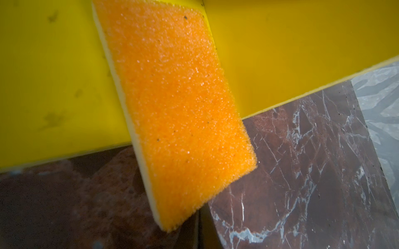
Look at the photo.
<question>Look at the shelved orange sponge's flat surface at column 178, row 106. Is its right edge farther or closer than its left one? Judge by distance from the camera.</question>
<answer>farther</answer>
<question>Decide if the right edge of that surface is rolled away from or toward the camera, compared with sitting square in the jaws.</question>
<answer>away from the camera</answer>
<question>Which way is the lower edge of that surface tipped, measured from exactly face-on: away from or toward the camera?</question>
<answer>toward the camera</answer>
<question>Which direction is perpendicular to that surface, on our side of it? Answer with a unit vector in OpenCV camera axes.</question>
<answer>[0.49, -0.24, -0.84]</answer>
